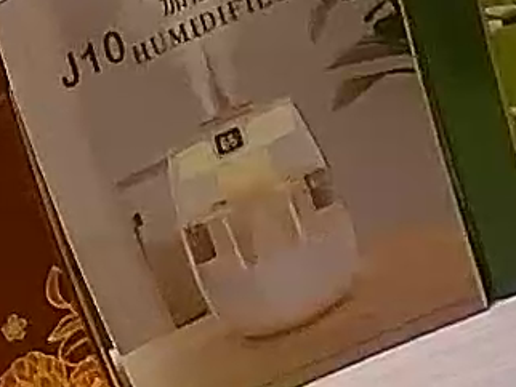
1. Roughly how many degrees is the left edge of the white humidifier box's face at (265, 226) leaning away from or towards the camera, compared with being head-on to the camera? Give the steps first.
Normal (right, down, forward): [-0.07, 0.27, -0.96]
Result: 4° away from the camera
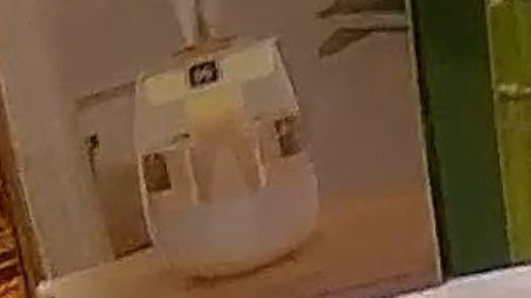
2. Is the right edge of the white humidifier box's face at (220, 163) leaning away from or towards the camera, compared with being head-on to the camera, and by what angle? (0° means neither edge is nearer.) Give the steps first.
Normal (right, down, forward): [-0.03, 0.23, -0.97]
Result: 3° towards the camera
